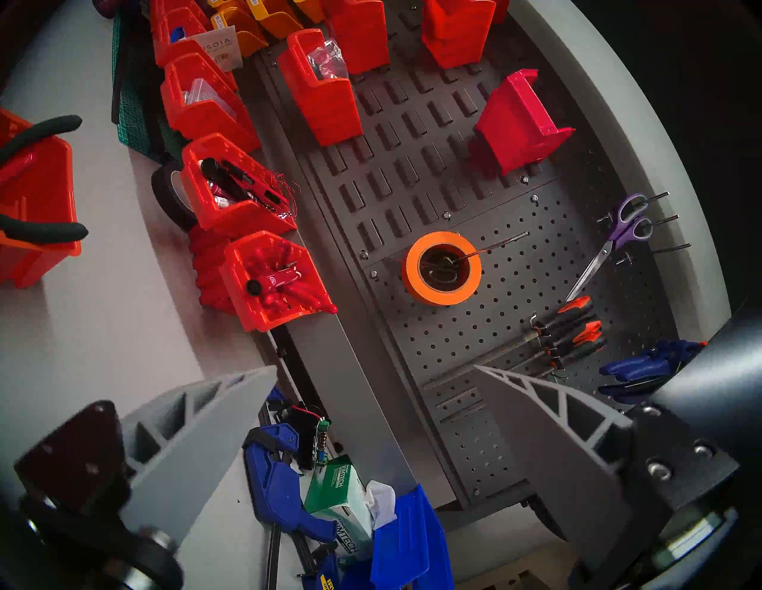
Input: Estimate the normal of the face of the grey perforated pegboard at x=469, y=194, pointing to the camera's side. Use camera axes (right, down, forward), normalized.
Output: (-0.04, 0.00, -1.00)
